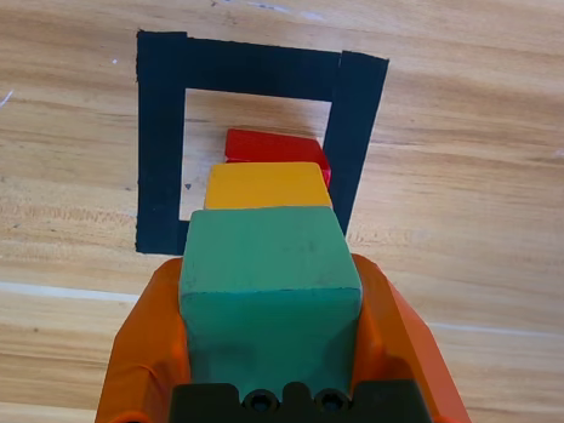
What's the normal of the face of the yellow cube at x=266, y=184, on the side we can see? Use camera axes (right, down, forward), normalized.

[0.00, -0.89, -0.46]

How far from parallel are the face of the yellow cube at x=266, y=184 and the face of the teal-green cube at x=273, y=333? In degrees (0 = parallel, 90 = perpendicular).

89°

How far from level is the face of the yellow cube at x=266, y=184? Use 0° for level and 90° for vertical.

87°

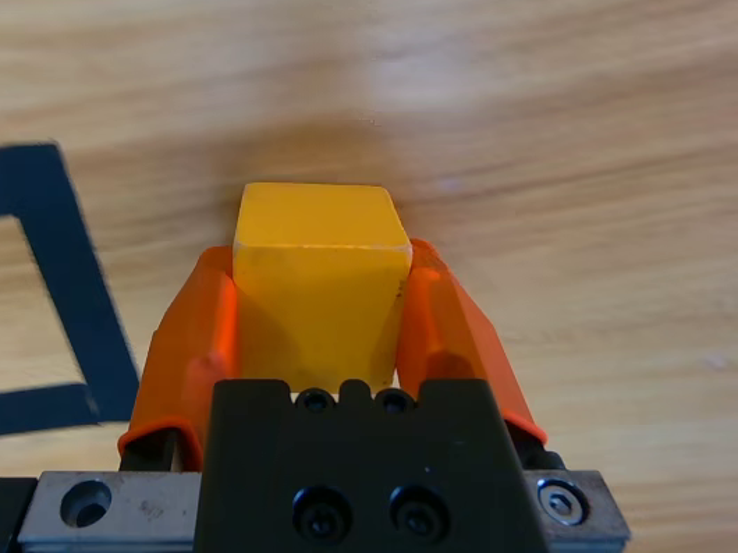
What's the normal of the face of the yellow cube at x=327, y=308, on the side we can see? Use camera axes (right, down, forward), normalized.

[0.13, 0.53, -0.83]

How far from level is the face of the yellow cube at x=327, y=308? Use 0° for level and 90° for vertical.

3°

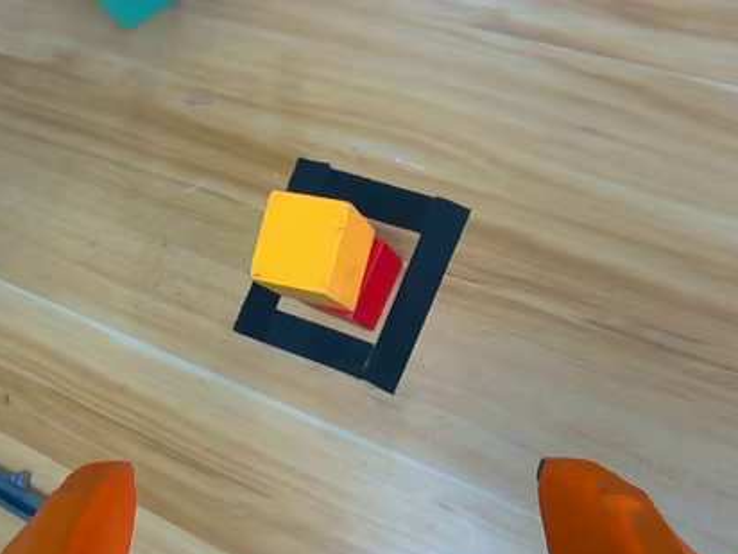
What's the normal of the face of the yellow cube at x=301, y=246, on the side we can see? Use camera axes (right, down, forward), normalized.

[-0.34, -0.21, -0.92]

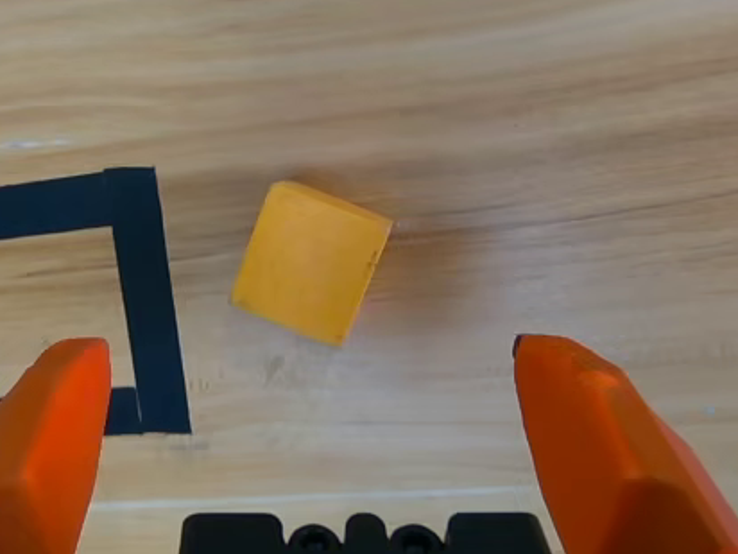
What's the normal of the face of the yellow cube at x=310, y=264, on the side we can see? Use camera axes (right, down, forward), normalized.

[-0.06, 0.17, -0.98]

